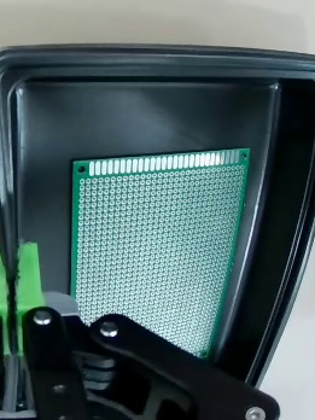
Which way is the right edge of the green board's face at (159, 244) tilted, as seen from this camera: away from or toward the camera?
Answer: away
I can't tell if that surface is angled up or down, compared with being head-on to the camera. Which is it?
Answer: down
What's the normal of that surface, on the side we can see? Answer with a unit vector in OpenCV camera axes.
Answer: (0.38, 0.43, -0.82)
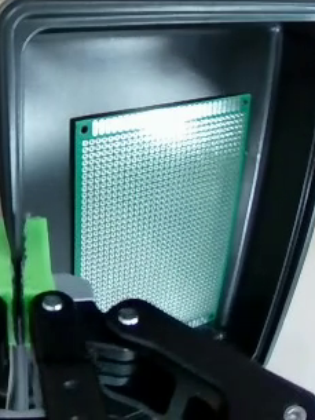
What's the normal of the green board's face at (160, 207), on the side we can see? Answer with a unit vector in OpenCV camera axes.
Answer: (0.51, 0.46, -0.73)
